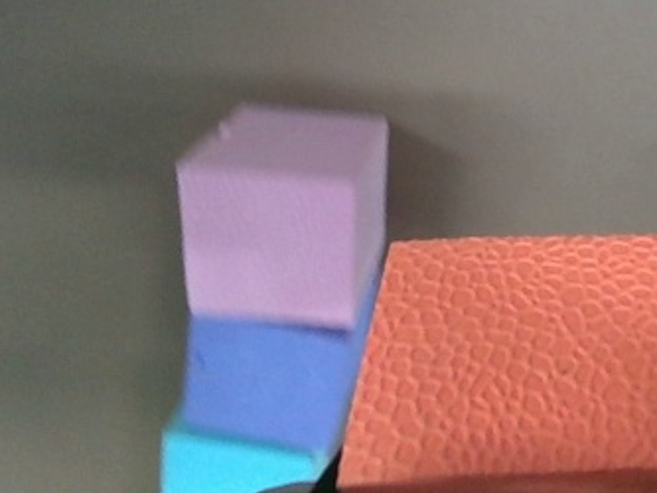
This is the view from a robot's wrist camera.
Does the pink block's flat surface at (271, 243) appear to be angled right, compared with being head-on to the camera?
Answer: Nope
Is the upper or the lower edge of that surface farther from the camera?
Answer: The lower edge
